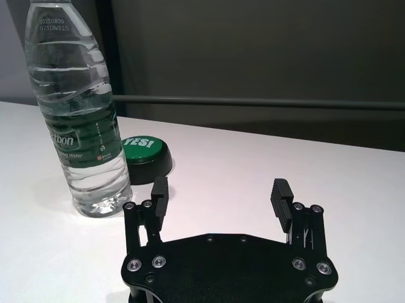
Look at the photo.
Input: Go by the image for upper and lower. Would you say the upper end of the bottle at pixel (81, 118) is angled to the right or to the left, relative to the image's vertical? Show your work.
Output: Ends: upper (49, 0); lower (108, 215)
Result: To the left.
